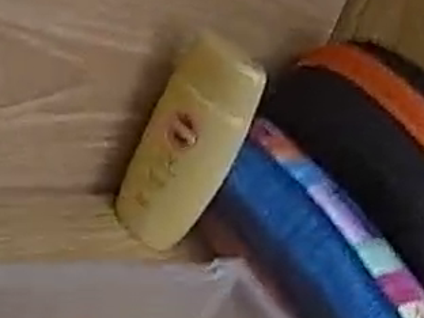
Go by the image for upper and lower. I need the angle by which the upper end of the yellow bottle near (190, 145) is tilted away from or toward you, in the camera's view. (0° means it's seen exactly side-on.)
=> 19 deg toward me
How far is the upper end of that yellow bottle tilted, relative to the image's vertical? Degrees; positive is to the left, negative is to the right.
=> -26
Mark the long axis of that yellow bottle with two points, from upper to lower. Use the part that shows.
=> (235, 47) and (139, 241)
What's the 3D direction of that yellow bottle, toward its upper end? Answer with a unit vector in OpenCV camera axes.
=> [0.48, -0.82, -0.31]
